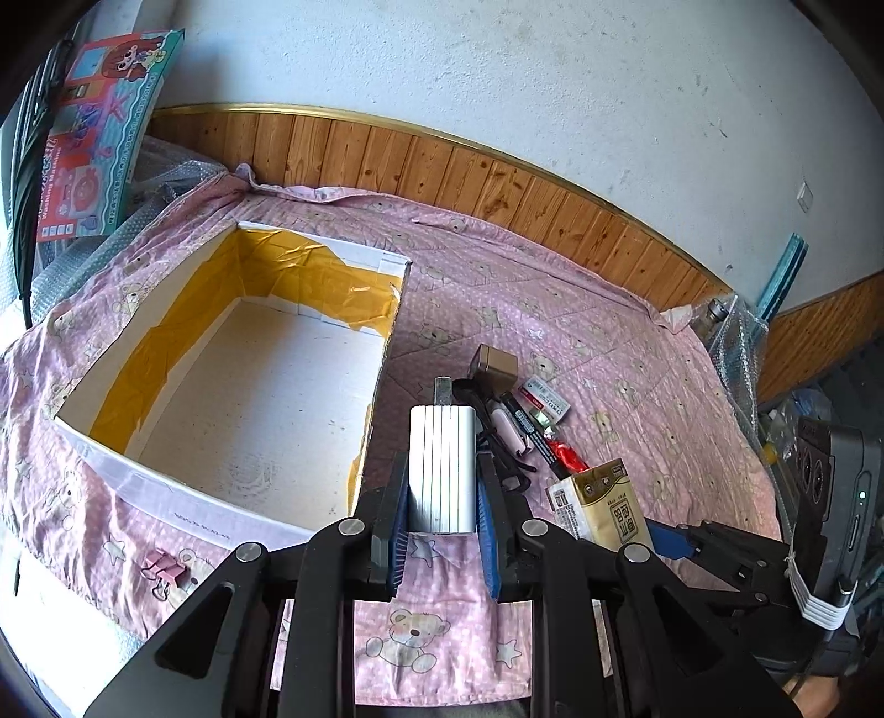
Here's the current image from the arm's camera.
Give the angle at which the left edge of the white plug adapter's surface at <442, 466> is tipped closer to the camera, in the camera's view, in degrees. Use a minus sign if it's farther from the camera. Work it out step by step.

Normal (right, down, forward): x=-0.04, y=-0.46, z=-0.89
Result: -2

